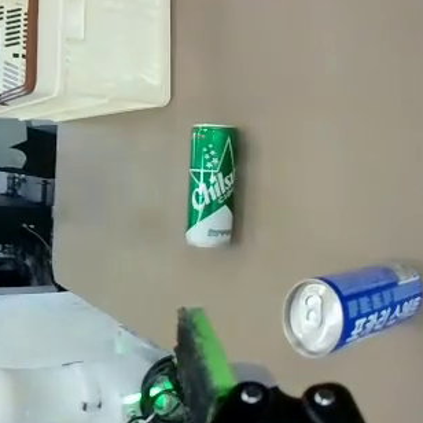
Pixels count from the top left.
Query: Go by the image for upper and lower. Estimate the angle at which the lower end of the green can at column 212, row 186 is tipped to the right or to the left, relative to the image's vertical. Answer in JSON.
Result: {"direction": "left", "degrees": 3}
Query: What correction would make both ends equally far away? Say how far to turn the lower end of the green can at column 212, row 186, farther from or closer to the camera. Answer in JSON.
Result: {"turn": "closer", "degrees": 1}
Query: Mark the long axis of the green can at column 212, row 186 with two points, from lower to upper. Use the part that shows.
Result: column 208, row 247 and column 214, row 124
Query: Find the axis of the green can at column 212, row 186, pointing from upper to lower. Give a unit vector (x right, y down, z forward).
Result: x=-0.06, y=1.00, z=0.07
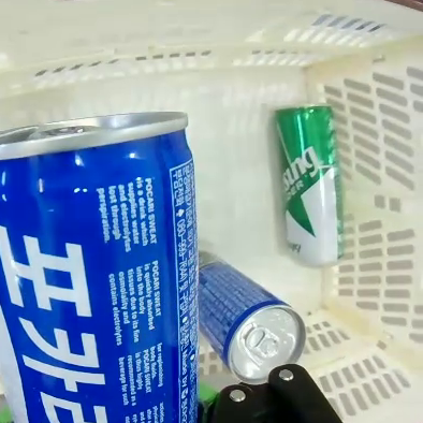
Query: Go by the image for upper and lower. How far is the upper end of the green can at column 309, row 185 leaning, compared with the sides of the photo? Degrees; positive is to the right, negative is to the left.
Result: -5
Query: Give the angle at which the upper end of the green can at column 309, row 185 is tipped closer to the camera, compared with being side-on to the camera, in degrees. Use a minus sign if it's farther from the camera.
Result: 6
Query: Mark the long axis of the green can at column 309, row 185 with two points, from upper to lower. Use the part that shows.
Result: column 299, row 106 and column 313, row 265
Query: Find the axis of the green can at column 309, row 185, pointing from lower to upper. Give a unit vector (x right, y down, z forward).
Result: x=-0.10, y=-0.99, z=-0.14
